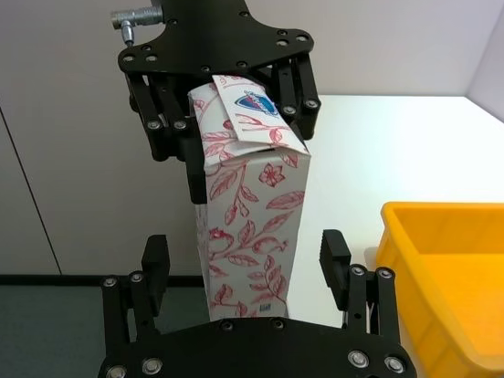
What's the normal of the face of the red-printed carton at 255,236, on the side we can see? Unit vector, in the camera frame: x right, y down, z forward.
x=0.21, y=0.57, z=-0.79
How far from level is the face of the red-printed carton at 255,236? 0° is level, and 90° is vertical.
89 degrees
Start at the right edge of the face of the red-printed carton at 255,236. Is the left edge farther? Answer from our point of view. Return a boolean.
false
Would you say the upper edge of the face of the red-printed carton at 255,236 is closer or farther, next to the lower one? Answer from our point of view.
closer
